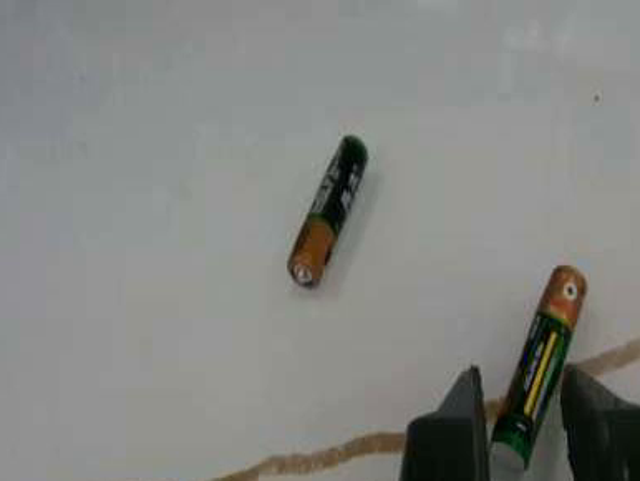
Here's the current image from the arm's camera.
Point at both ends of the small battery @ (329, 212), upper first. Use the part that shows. (359, 139) and (299, 284)
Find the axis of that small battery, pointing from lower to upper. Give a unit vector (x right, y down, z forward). (0.42, -0.75, 0.50)
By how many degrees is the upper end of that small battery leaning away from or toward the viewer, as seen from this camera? 33 deg away from the viewer
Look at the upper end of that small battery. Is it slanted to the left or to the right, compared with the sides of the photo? to the right
